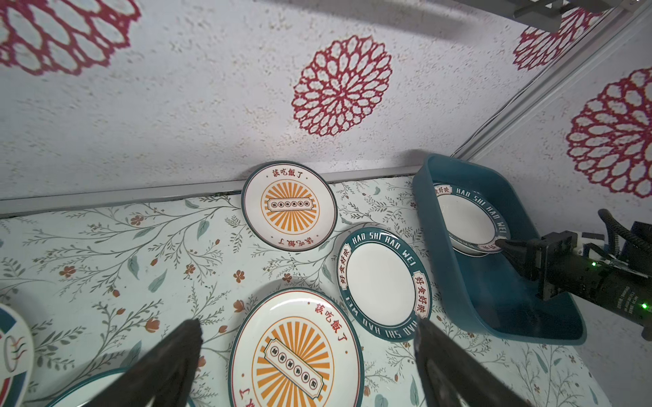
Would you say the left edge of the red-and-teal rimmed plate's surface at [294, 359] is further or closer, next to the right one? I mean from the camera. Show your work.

Normal (right, down, forward): [0.34, -0.50, -0.79]
Result: closer

